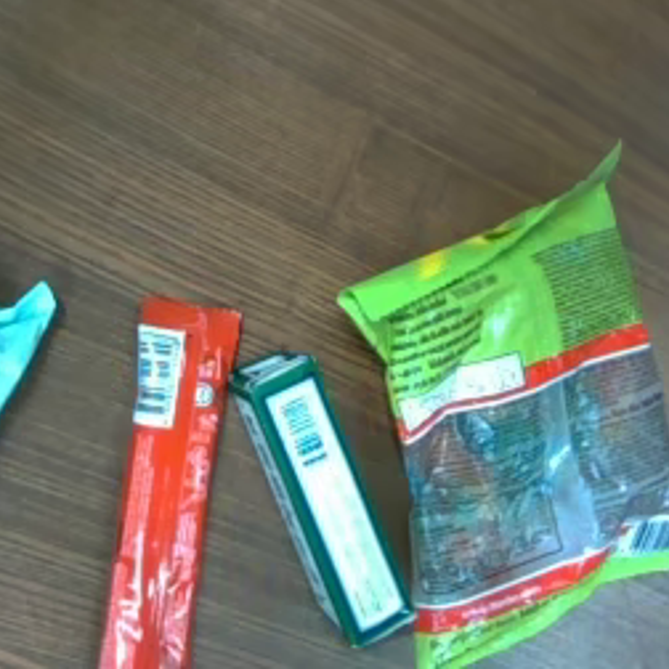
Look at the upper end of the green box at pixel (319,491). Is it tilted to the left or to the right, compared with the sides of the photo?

Left

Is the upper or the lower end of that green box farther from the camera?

Lower

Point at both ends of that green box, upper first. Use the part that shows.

(268,356) and (377,640)

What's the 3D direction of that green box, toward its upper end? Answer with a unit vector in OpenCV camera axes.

x=-0.35, y=-0.92, z=-0.16

